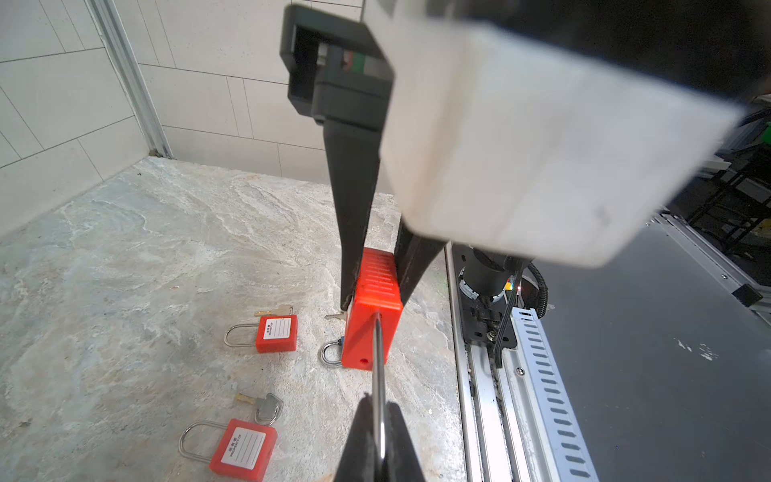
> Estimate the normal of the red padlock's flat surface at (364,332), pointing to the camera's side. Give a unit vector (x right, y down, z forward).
x=0.02, y=0.39, z=-0.92
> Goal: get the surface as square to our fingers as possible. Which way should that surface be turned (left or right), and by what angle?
Turn it 2° right
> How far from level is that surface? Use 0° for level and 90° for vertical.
74°
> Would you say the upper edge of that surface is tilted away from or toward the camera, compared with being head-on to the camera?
Toward
